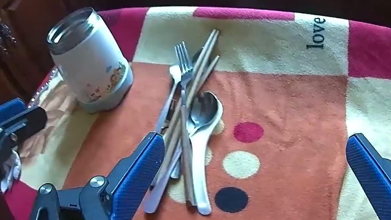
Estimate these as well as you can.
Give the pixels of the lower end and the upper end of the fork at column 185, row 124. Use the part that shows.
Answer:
column 190, row 206 and column 187, row 41
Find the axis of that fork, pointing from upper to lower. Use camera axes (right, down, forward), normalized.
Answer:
x=0.02, y=0.88, z=-0.47
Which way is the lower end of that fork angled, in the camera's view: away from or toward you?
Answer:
Toward me
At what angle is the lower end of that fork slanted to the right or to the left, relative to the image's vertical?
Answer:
To the right by 1°
